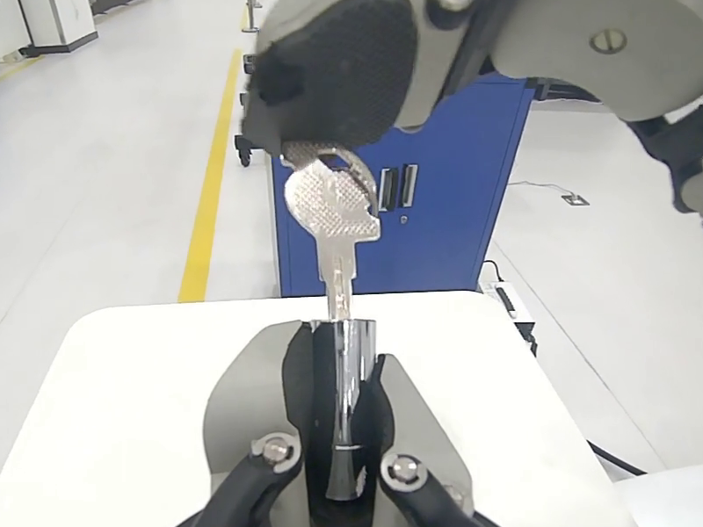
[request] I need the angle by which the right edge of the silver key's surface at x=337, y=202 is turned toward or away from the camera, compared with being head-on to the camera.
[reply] 4° away from the camera
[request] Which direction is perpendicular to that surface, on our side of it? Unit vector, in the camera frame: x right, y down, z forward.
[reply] x=0.11, y=0.05, z=-0.99
